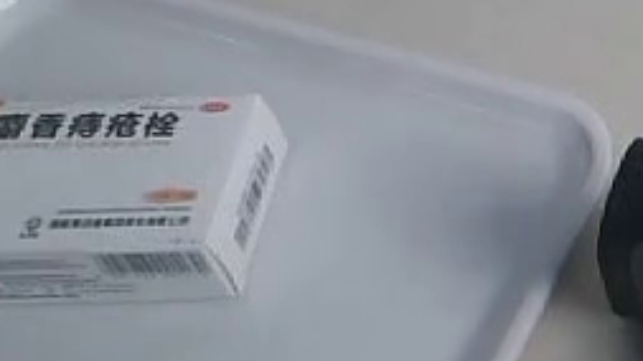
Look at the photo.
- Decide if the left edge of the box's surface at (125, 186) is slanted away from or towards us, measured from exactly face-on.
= away from us
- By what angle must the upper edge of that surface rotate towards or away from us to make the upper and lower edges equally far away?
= turn it towards us by 37°
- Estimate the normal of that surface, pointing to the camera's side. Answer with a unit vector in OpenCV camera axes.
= (-0.27, -0.55, -0.79)
